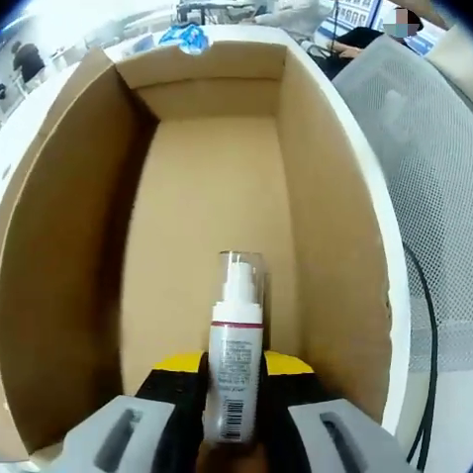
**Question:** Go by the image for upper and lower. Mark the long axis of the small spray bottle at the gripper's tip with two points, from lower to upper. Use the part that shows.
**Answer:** (x=229, y=445) and (x=243, y=252)

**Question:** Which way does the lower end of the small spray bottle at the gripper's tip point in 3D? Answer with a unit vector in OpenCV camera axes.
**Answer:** (-0.07, 0.86, -0.51)

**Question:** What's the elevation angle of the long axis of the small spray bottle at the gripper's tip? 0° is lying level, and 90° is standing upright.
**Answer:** 9 degrees

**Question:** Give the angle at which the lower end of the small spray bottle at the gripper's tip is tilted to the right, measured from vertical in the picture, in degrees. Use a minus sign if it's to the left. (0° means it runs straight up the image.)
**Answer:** -4

